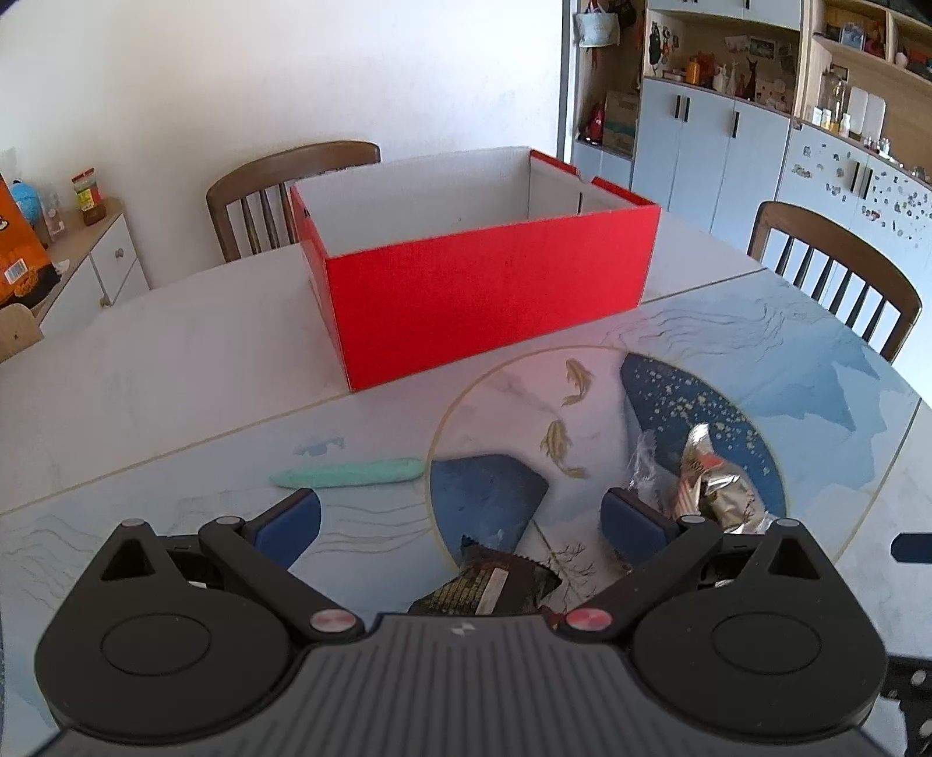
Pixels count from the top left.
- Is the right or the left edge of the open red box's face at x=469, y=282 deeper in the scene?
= right
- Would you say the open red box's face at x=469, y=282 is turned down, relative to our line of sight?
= yes
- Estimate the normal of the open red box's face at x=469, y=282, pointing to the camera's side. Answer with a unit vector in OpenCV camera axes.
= (0.42, 0.64, -0.64)
